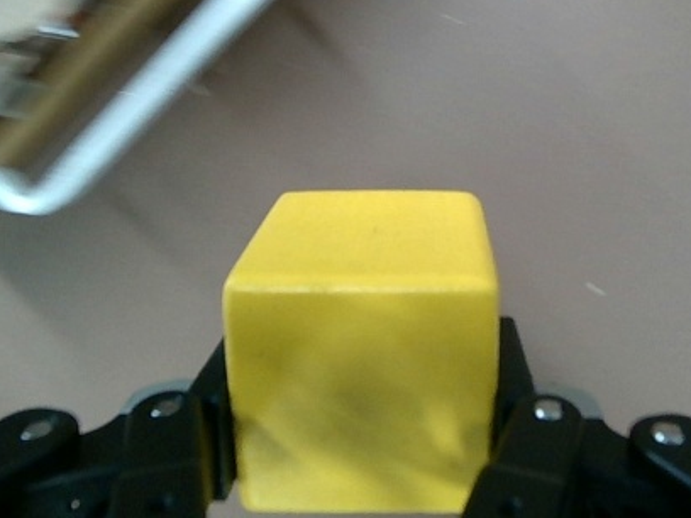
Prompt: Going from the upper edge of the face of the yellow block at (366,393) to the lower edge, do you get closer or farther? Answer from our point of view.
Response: Farther.

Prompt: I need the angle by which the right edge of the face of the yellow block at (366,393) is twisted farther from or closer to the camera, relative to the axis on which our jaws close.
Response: 3° closer.

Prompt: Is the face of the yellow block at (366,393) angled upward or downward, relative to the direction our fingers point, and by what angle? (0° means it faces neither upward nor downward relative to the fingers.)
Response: 2° down.

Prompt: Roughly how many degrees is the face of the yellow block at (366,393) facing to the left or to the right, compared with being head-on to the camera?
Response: 8° left.

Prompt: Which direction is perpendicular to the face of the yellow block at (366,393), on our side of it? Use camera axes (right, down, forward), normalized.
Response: (-0.16, 0.35, -0.92)

